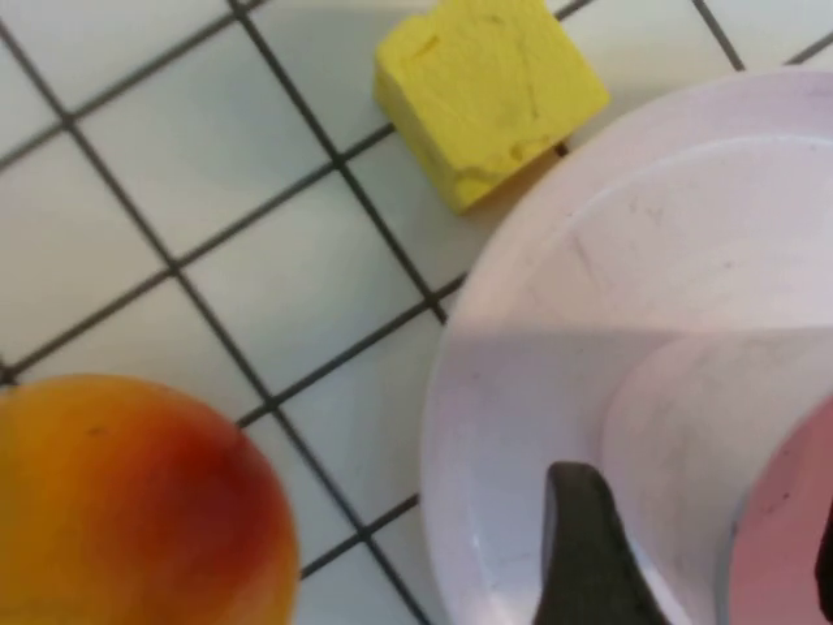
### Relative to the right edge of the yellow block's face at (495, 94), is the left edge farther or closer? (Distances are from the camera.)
Closer.

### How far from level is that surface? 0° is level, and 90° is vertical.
2 degrees.

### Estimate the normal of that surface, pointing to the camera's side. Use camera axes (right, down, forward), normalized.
[0.09, 0.06, -0.99]

